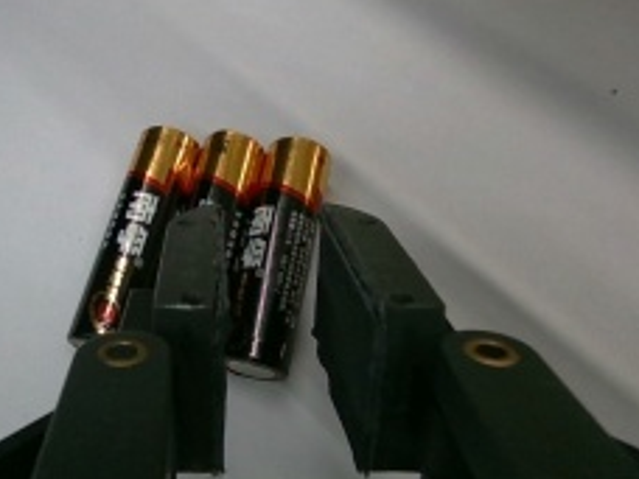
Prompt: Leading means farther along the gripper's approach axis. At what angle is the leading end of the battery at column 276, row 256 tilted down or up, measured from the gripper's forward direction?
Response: 50 degrees up

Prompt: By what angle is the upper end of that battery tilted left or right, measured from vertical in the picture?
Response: 12 degrees right

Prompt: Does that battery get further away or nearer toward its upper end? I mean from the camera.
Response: Further away

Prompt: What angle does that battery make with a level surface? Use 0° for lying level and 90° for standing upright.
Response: 5 degrees

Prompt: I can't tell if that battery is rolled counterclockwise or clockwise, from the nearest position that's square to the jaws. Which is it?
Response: Clockwise

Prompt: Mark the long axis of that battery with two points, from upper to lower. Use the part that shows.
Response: column 301, row 138 and column 251, row 376

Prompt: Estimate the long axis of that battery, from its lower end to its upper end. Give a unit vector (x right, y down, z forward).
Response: [0.17, -0.91, 0.37]

